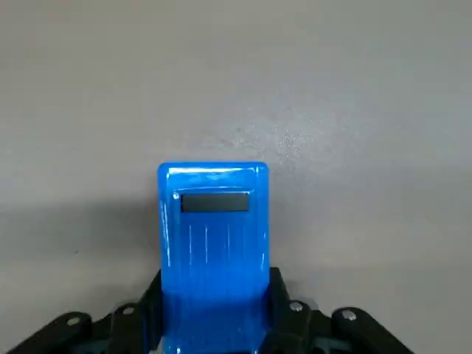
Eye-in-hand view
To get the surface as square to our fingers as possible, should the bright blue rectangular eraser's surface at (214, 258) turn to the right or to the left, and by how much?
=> turn it 5° left
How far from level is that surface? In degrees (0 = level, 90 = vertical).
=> 5°
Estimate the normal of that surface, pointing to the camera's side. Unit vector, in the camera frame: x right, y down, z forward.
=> x=0.09, y=0.05, z=-1.00
